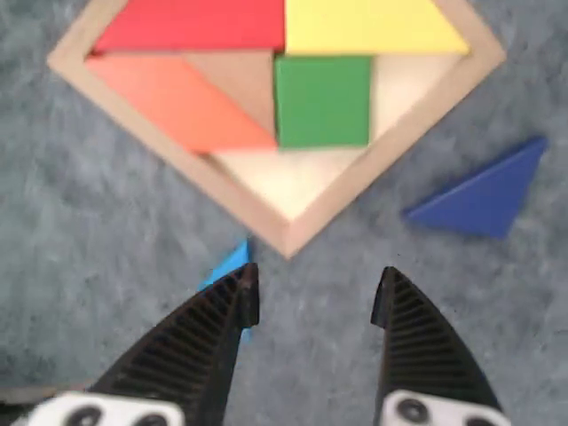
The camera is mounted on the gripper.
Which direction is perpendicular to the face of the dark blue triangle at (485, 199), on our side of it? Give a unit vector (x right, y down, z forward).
(0.01, 0.39, -0.92)
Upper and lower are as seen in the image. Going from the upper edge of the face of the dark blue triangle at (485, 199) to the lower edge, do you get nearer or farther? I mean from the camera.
Farther.
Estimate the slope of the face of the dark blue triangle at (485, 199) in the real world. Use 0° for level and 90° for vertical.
3°.
